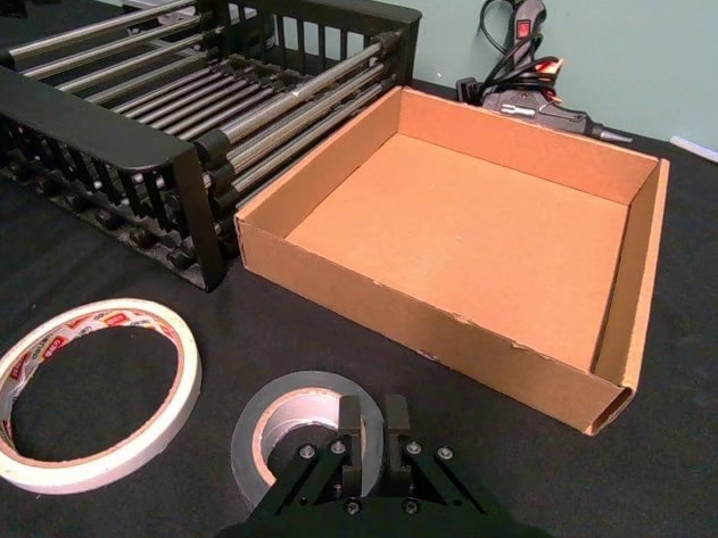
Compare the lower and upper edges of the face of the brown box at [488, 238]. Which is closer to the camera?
the lower edge
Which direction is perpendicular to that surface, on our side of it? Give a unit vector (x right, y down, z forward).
[0.04, -0.70, -0.71]
